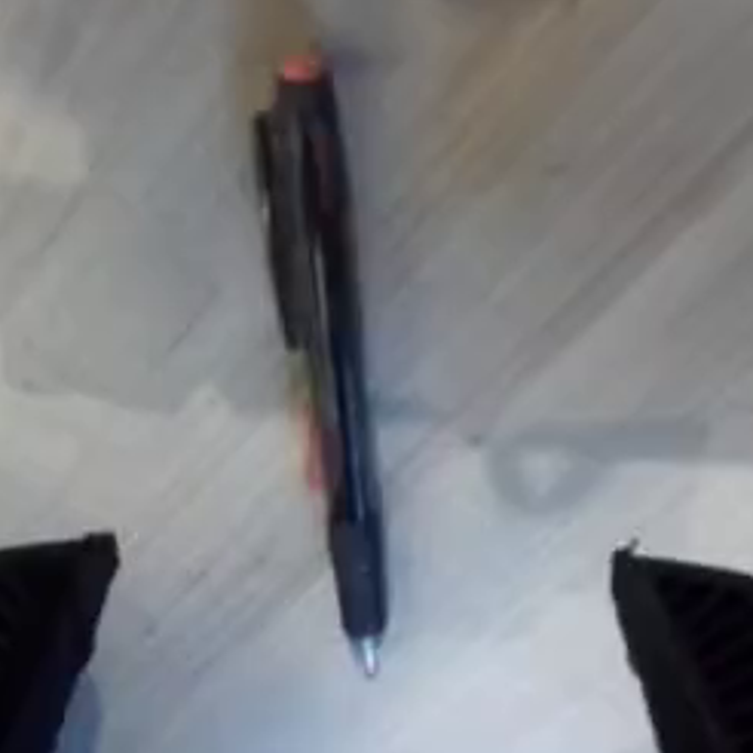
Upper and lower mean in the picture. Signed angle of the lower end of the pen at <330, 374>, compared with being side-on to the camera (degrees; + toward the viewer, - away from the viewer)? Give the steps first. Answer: Ends: lower <375, 674>; upper <284, 58>
Axis, upper to lower (right, down, forward): x=0.10, y=0.85, z=0.51
Result: -33
